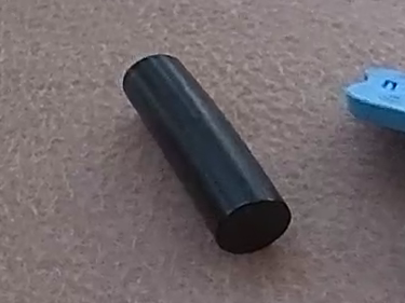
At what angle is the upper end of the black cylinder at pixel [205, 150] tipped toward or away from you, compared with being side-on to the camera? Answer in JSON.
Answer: {"direction": "away", "degrees": 41}
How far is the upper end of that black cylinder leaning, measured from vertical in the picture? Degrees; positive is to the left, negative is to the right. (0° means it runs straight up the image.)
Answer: 34
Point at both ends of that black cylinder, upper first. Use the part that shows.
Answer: [140, 59] and [264, 246]
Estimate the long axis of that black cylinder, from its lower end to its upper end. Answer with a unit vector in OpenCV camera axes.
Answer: x=-0.39, y=-0.66, z=0.64
